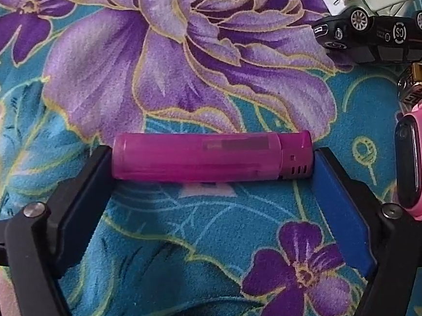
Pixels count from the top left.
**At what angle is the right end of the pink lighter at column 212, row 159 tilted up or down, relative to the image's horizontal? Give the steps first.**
Ends: right column 312, row 152; left column 112, row 158
Result: Up by 2 degrees

